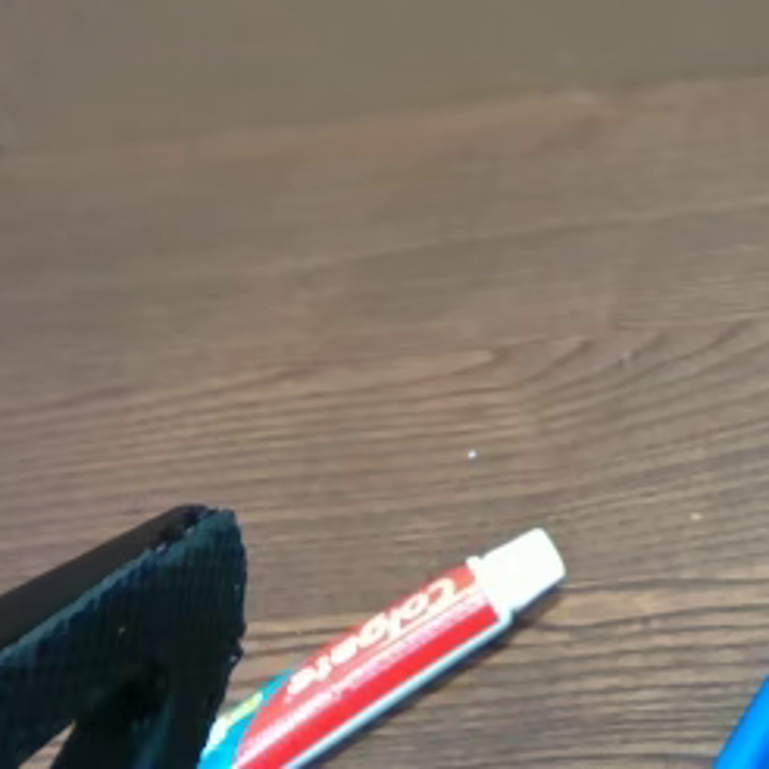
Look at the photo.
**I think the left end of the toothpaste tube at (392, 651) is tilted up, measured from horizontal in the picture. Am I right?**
no

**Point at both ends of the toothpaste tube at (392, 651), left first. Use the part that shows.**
(200, 764) and (558, 555)

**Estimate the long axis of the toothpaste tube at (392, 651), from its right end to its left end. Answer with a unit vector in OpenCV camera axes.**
(-0.90, 0.43, -0.07)

